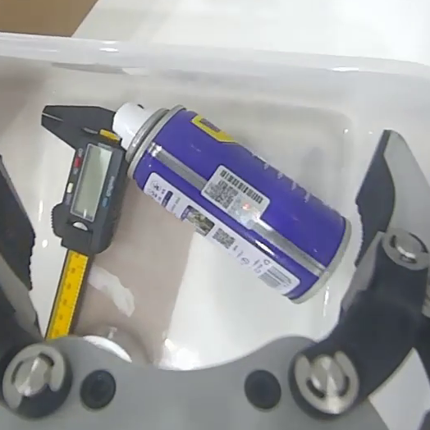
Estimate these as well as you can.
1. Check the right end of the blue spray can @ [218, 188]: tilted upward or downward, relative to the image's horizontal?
Downward.
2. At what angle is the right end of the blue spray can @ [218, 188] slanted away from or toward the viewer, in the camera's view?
3° toward the viewer.
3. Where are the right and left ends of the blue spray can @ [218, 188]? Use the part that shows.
[332, 274] and [116, 110]
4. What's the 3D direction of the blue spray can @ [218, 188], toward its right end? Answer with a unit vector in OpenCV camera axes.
[0.80, 0.60, -0.02]
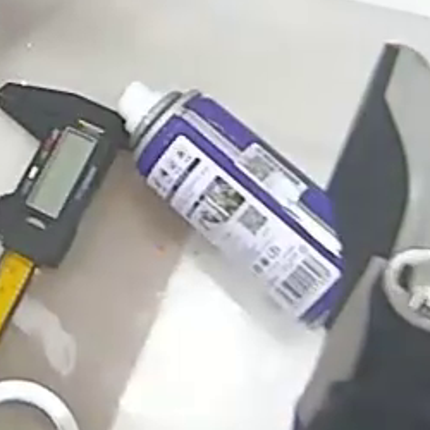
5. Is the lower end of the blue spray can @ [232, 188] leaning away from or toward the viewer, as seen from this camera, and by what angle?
7° toward the viewer.
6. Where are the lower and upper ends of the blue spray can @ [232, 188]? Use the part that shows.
[345, 304] and [129, 85]
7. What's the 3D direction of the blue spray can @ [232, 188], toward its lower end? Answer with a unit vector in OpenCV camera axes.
[0.68, 0.72, -0.11]
